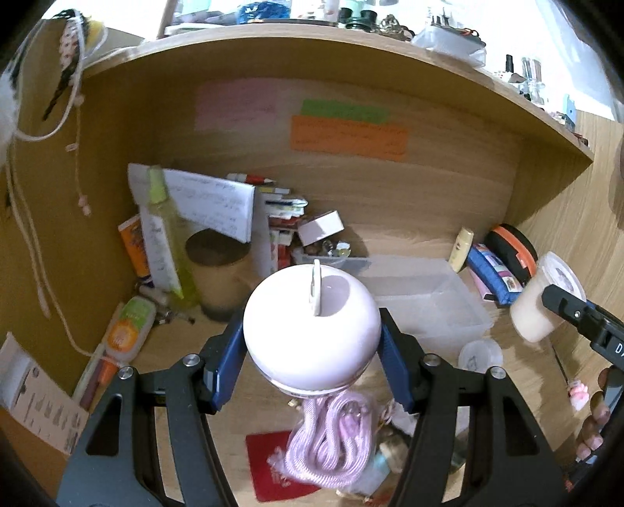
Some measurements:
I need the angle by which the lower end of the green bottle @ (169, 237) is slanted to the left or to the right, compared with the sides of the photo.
15° to the right
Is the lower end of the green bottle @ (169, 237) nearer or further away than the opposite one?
further away
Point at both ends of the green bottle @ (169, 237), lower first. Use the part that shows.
(191, 307) and (155, 166)
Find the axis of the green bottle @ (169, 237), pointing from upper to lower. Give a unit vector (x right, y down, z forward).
[-0.02, 0.85, 0.52]
